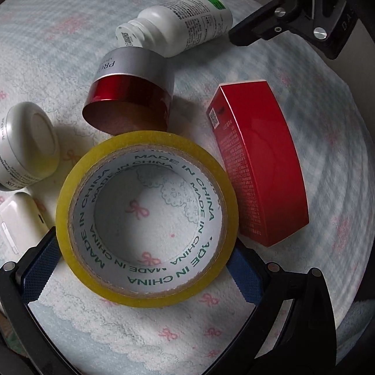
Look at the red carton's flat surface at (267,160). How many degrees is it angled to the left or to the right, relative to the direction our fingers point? Left by 7 degrees
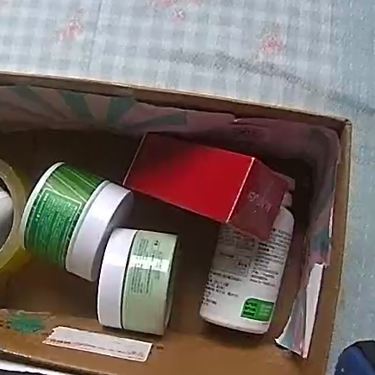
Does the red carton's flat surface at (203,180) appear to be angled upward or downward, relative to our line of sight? Up
